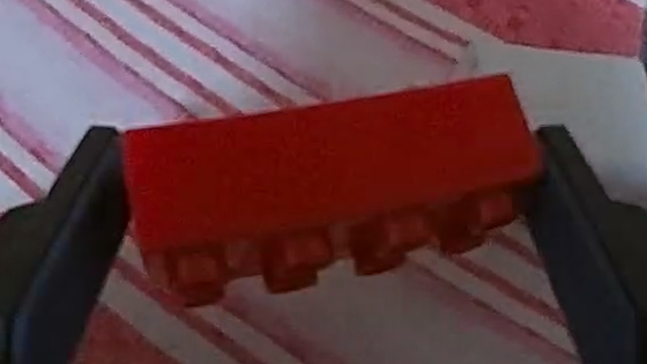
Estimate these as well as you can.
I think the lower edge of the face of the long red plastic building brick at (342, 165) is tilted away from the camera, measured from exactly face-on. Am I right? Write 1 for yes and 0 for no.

0

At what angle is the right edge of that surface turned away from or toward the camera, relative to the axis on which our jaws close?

away by 5 degrees

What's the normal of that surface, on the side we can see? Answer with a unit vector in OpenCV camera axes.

x=0.10, y=-0.39, z=-0.91

